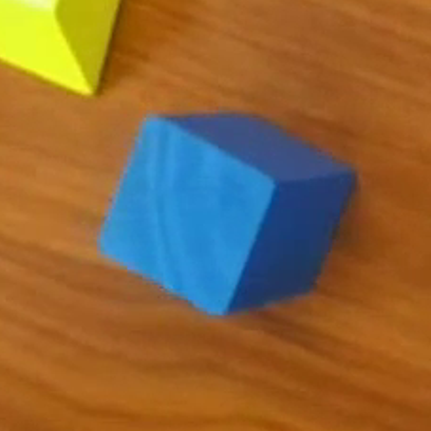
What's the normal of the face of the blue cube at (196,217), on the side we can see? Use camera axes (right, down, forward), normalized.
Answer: (-0.58, 0.09, -0.81)
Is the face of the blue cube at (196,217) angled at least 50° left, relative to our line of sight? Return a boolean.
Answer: false
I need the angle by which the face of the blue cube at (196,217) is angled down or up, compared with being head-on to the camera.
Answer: down by 6°
